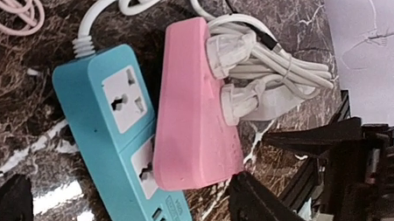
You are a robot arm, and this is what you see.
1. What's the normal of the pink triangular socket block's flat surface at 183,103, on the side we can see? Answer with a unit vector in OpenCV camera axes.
x=-0.23, y=-0.48, z=-0.85
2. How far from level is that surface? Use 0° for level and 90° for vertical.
68°
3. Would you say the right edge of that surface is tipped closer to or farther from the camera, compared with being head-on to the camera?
Closer
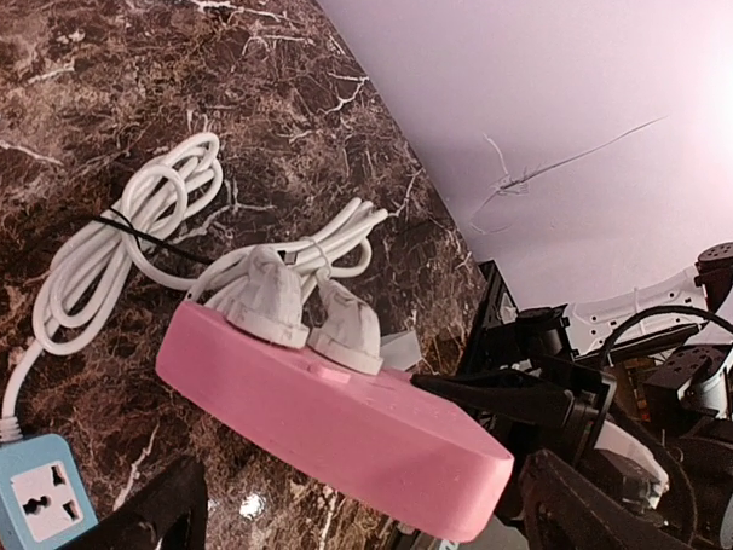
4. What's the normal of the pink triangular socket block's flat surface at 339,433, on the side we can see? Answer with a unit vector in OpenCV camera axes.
x=-0.20, y=-0.16, z=-0.97
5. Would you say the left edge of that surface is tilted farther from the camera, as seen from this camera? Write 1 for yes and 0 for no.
1
